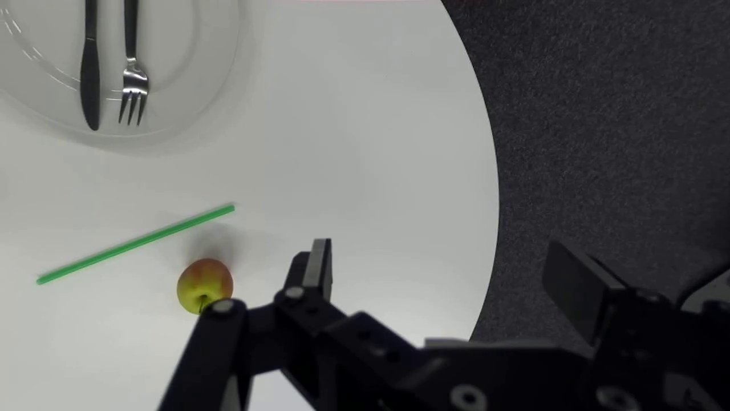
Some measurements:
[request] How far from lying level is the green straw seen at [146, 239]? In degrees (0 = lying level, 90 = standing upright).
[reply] 0°
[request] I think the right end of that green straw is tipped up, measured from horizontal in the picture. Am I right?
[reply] yes
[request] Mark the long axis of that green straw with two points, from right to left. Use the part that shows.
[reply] [234, 206] and [35, 281]
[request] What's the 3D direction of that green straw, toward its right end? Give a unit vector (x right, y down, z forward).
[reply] x=0.93, y=-0.36, z=0.11
